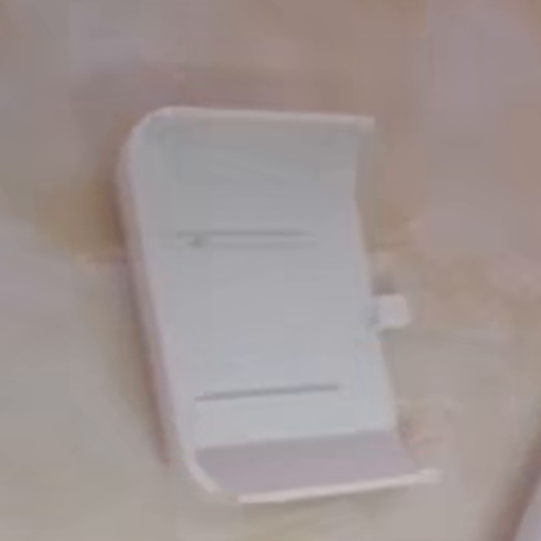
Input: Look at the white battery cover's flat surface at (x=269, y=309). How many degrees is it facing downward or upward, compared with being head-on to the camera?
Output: Up by 13 degrees.
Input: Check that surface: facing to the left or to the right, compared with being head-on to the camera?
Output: Right.
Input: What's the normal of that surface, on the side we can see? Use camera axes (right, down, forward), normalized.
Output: x=0.32, y=-0.22, z=-0.92
